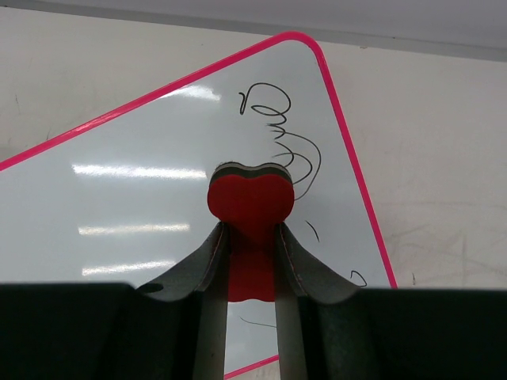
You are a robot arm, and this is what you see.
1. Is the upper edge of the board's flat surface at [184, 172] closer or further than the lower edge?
Closer.
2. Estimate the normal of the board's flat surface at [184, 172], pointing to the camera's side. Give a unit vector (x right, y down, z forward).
[0.05, 0.29, -0.95]
